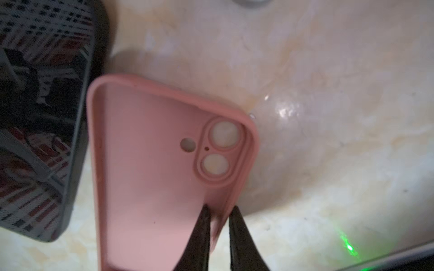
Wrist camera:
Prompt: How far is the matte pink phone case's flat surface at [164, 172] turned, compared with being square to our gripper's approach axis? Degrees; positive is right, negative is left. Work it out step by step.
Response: Normal (right, down, forward): [-0.03, 0.41, -0.91]
Fingers: [0.01, -0.47, 0.88]
Result: -2

